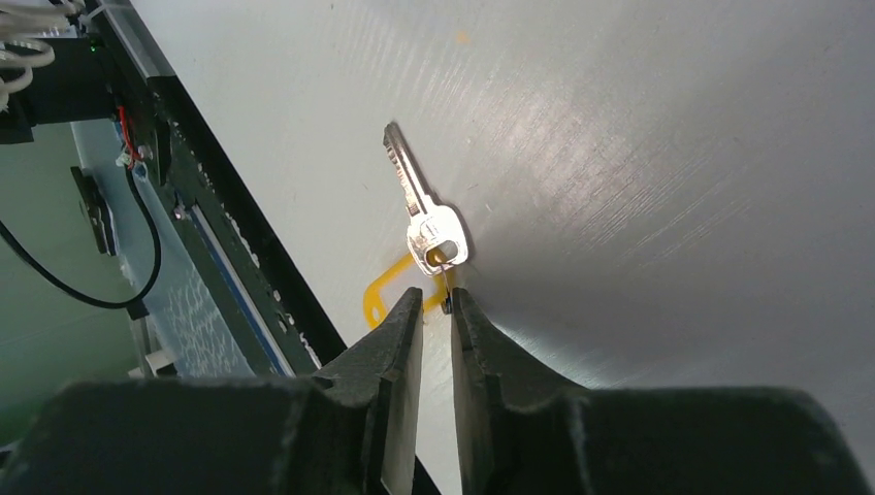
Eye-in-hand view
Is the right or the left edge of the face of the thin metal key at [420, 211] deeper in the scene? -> left
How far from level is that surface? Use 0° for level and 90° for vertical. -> 11 degrees
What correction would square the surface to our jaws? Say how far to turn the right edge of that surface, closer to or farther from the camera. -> turn it 39 degrees farther from the camera
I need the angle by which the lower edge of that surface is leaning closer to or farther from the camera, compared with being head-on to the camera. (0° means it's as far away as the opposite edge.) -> 6 degrees farther
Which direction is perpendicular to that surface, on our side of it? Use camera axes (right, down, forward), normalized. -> x=-0.63, y=0.15, z=-0.76
